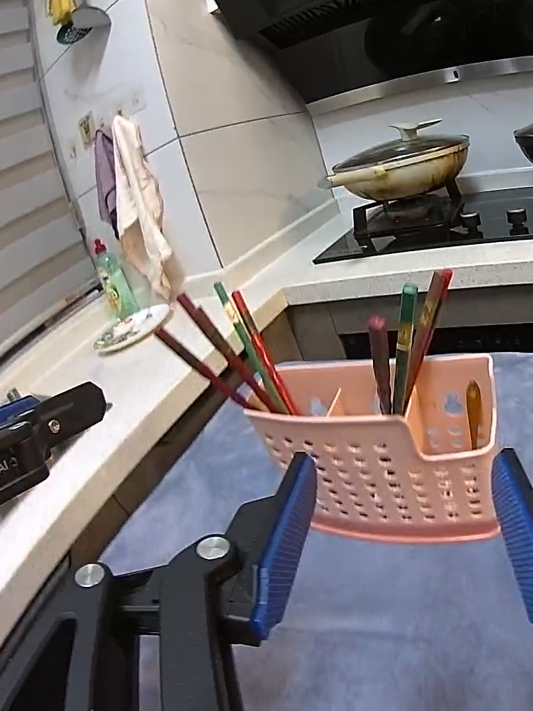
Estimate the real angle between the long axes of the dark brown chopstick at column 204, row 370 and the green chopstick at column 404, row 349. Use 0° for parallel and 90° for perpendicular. 32°
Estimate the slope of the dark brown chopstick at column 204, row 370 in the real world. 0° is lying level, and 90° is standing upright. 68°
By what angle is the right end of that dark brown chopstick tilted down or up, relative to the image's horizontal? 40° down
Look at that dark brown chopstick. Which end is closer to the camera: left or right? Left
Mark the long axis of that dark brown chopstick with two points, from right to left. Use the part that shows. column 253, row 411 and column 155, row 329
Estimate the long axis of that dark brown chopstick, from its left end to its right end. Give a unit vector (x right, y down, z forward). (0.65, 0.59, 0.47)
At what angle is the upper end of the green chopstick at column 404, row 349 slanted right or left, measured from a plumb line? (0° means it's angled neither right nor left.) 14° right
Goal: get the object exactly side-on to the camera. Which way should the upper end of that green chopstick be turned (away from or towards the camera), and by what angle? Turn it 48° away from the camera
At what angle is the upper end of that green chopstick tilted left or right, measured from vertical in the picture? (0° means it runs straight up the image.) 6° right
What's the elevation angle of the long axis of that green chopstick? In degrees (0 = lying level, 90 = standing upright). 67°
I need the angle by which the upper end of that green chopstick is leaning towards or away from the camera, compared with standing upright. 19° towards
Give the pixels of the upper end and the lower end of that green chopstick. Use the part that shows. column 410, row 283 and column 397, row 415
